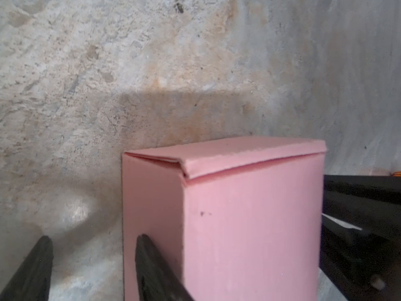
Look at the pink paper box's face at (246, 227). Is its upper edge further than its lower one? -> No
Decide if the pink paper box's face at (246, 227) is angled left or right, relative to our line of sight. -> Right
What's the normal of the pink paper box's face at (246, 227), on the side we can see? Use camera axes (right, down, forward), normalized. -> [0.78, 0.14, -0.61]
